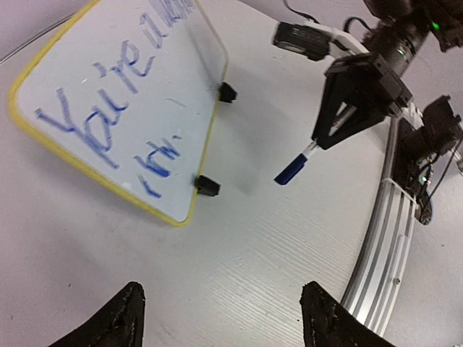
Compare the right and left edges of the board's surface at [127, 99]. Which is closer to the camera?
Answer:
left
